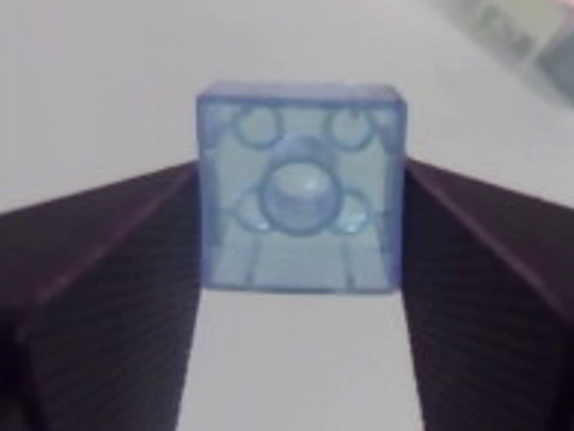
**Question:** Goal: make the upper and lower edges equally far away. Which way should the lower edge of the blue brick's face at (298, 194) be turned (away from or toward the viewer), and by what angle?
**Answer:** turn it 12° toward the viewer

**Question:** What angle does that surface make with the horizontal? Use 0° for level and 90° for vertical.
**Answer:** 19°

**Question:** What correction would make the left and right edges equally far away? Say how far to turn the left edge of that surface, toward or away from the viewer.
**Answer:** turn it 3° toward the viewer

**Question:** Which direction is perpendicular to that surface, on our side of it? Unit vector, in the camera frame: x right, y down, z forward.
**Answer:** (-0.07, 0.25, -0.97)

